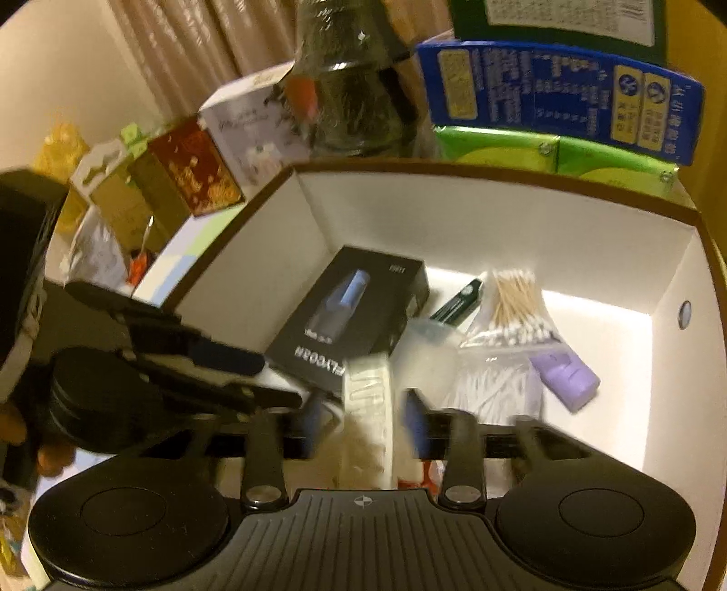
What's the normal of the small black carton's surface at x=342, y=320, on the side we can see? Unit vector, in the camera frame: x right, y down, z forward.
[-0.24, -0.62, -0.75]

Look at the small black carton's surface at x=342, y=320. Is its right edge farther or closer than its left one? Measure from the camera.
Closer

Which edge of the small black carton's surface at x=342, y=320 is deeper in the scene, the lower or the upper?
The upper edge

